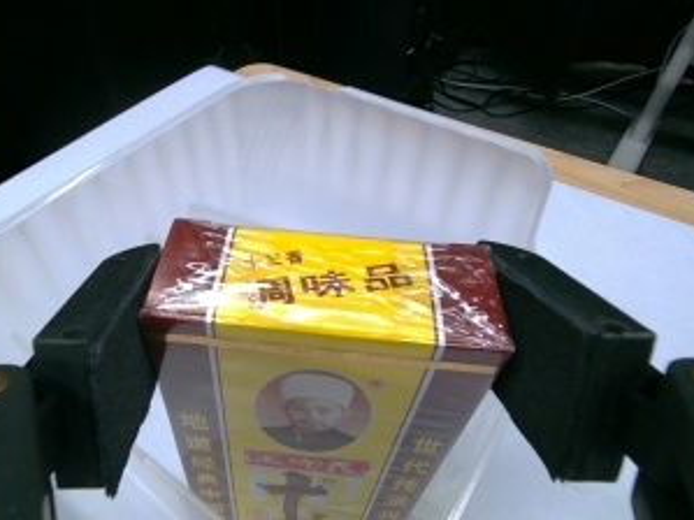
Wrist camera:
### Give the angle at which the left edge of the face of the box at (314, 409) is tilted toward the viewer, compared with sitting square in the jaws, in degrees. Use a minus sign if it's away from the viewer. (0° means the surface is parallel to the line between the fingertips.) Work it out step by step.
Normal (right, down, forward): (0.00, 0.70, -0.71)
Line between the fingertips: (0.99, 0.00, 0.15)
Result: -6

